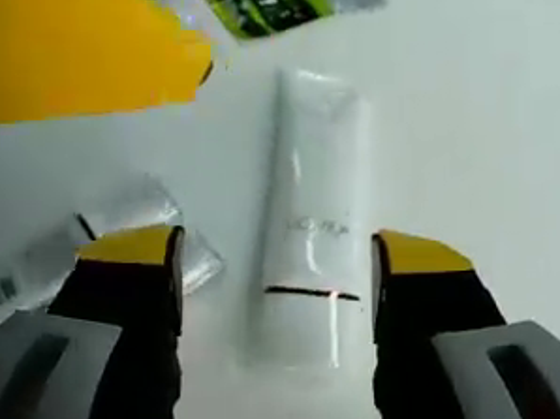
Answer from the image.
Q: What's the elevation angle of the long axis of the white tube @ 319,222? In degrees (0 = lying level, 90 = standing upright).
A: 8 degrees.
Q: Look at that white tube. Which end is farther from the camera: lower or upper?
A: The upper end.
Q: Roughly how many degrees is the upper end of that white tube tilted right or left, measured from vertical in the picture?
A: Right by 4 degrees.
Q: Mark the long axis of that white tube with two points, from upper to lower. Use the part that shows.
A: 327,72 and 305,369
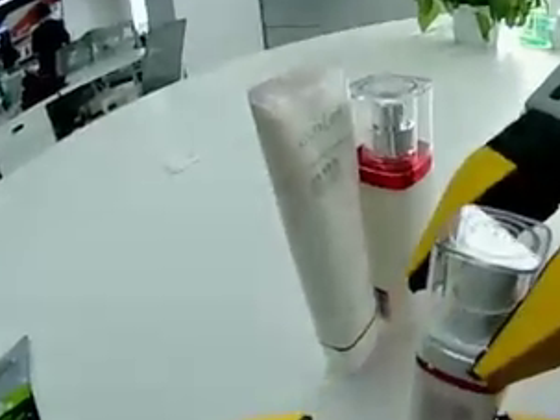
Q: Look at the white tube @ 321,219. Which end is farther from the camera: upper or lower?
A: The lower end.
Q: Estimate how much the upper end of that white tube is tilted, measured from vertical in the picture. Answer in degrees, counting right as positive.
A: -11
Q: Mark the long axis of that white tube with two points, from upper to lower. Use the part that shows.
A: 296,71 and 354,367
